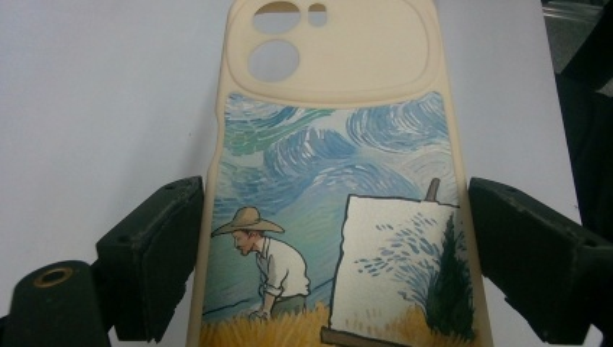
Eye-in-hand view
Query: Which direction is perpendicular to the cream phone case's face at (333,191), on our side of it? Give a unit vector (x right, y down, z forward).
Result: (-0.01, -0.35, -0.94)
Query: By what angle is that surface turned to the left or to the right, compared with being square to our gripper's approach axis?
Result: 0 deg
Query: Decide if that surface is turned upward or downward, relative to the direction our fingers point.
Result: Upward
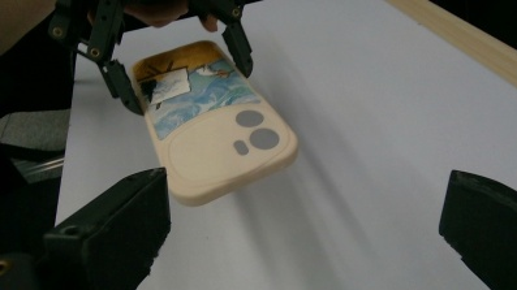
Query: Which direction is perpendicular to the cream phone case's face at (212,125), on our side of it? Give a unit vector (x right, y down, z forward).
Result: (-0.14, -0.67, -0.73)
